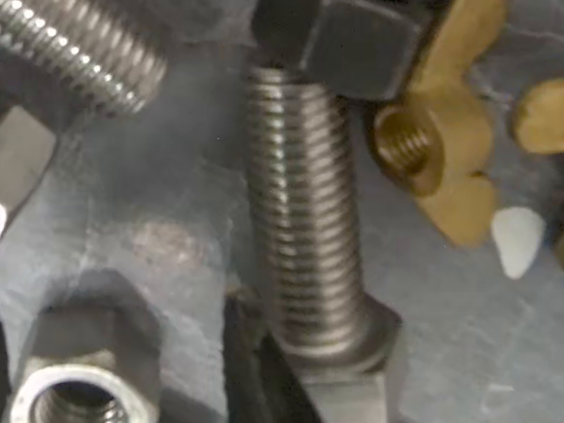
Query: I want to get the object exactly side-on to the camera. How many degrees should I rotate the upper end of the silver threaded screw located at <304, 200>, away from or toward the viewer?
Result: Turn it 29° away from the viewer
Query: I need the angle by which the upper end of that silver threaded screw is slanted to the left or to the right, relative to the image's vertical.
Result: 7° to the left
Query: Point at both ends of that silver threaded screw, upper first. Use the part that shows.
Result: <287, 59> and <324, 359>
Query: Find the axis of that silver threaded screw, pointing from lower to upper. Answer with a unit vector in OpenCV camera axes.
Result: (-0.09, -0.87, -0.48)
